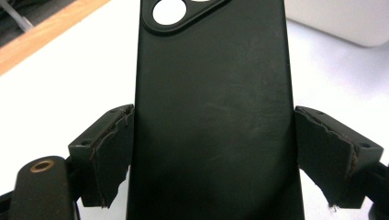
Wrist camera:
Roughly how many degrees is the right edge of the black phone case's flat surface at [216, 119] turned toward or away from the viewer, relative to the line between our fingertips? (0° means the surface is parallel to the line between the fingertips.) 0°
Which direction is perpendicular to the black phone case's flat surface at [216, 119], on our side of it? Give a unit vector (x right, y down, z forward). [0.00, -0.16, -0.99]
